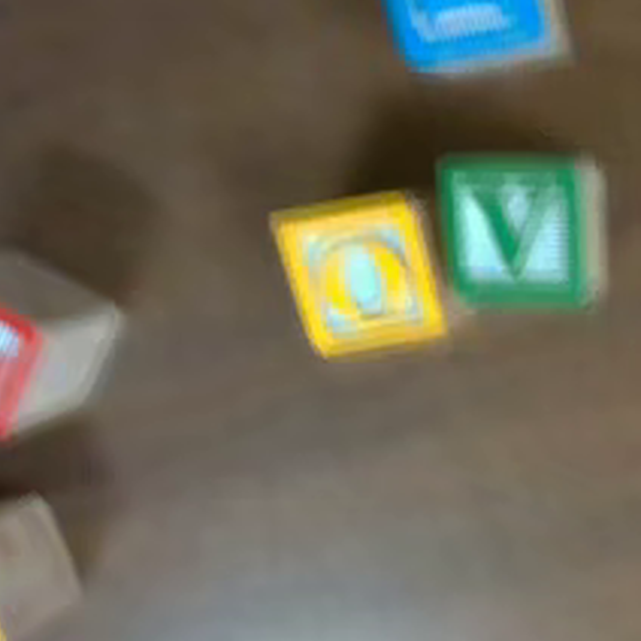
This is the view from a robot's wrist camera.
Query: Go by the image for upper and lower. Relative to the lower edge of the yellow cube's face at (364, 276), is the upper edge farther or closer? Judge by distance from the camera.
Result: Closer
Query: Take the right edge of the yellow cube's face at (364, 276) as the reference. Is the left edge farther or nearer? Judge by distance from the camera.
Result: Farther
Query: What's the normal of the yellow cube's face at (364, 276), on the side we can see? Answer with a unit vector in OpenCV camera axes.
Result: x=-0.39, y=0.20, z=-0.90
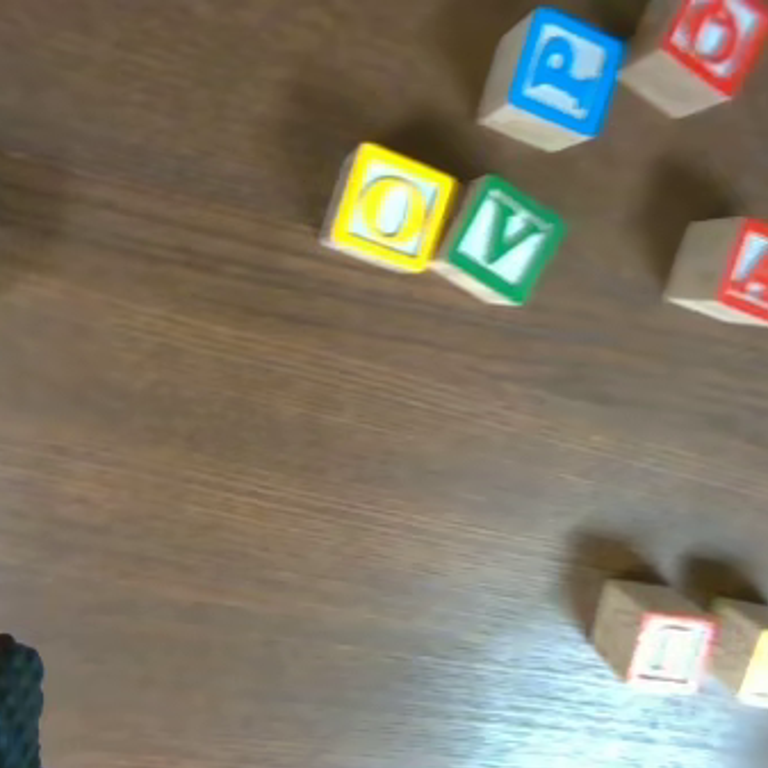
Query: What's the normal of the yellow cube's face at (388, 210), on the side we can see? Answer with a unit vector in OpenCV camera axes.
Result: x=0.16, y=0.11, z=-0.98
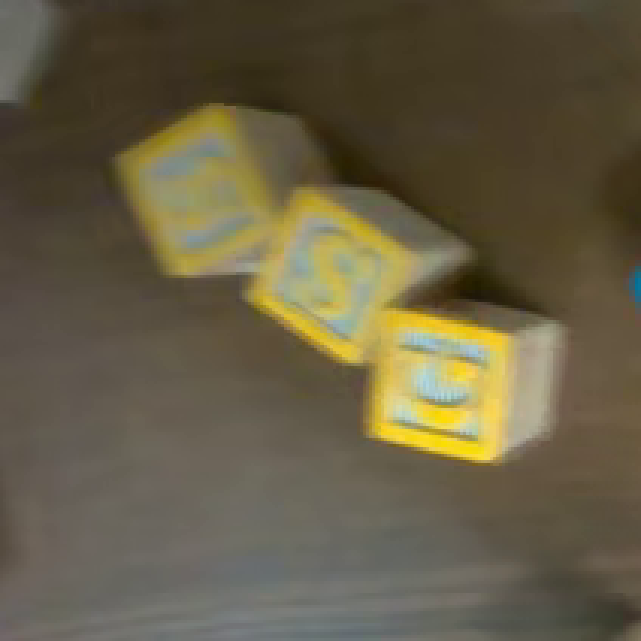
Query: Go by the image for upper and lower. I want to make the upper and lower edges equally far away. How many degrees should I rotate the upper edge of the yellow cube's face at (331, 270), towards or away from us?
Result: Turn it 5 degrees away from us
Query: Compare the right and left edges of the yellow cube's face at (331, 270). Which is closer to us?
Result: Right
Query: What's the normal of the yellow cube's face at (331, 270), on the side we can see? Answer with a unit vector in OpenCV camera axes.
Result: x=-0.52, y=0.12, z=-0.85
